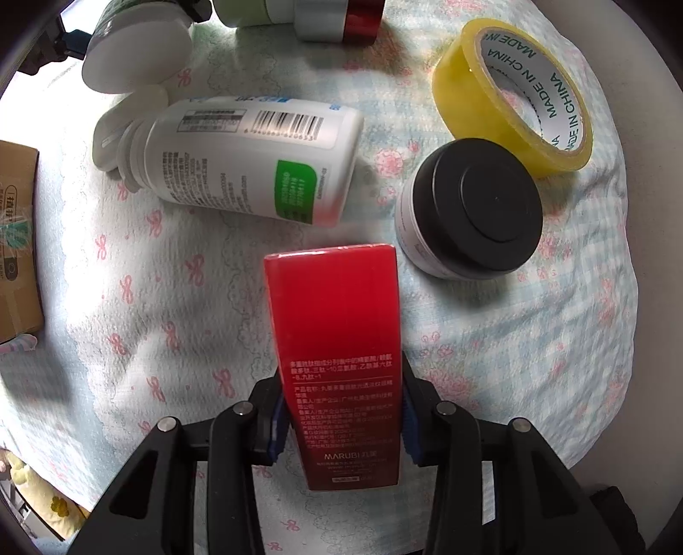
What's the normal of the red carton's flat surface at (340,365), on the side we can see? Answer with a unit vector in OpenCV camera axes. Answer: x=0.00, y=0.10, z=-1.00
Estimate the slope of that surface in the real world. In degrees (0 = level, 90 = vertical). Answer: 3°.
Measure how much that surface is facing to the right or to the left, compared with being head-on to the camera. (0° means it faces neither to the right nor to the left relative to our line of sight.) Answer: 0°.
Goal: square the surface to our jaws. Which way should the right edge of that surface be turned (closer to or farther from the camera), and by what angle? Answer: 0°.
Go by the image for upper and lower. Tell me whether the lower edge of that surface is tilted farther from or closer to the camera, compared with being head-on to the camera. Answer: Farther.
